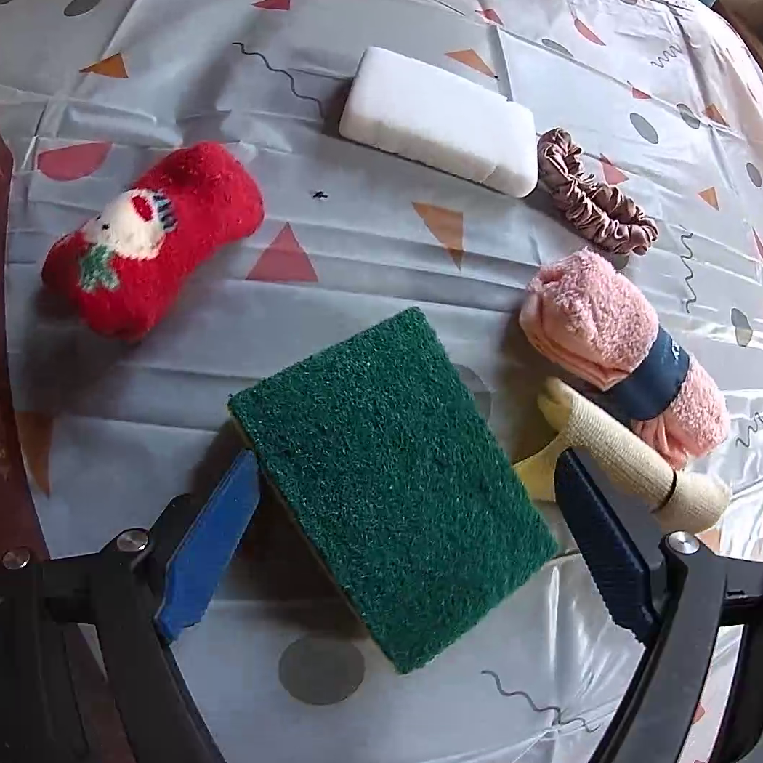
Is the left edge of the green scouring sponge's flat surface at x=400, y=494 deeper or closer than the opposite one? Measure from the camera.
closer
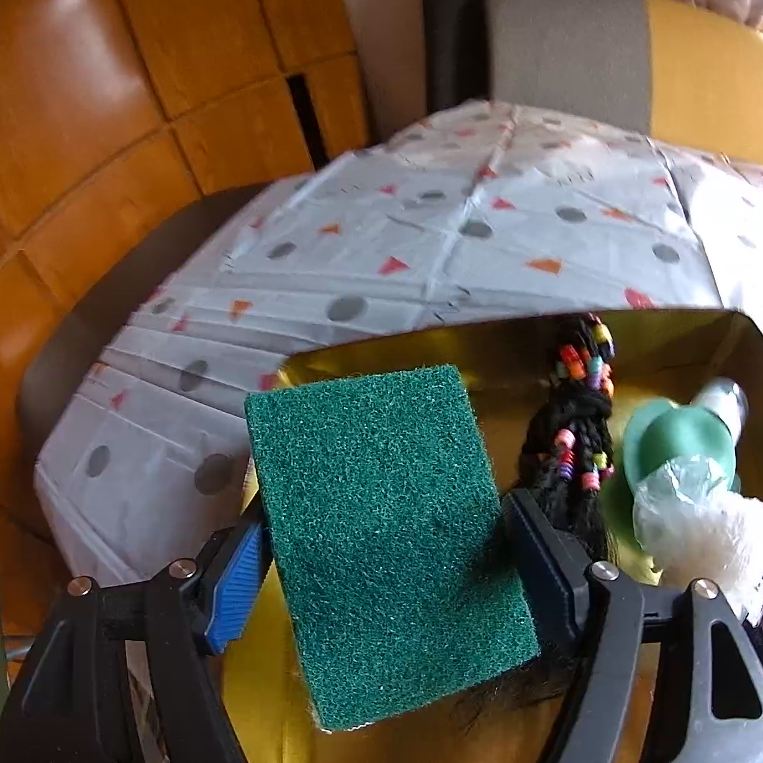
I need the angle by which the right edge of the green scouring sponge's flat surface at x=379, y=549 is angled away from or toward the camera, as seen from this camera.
5° away
